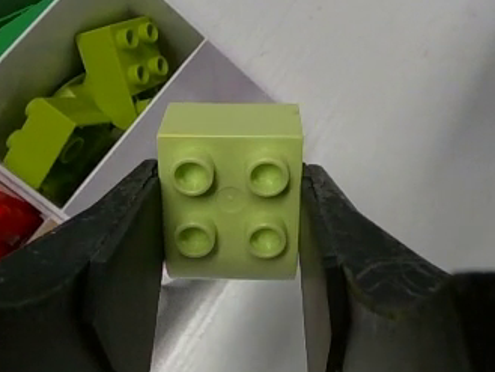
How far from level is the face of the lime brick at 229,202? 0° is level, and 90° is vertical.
38°
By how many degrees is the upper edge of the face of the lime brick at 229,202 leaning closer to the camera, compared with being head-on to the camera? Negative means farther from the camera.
29
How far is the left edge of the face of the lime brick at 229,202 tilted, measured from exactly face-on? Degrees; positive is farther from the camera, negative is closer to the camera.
3
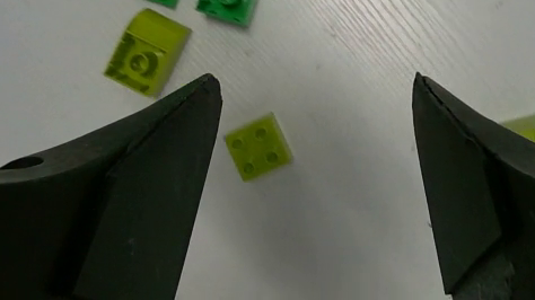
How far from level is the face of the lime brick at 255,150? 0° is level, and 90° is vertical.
4°
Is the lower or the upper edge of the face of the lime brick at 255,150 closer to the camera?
Upper
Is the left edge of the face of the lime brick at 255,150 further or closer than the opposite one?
Further
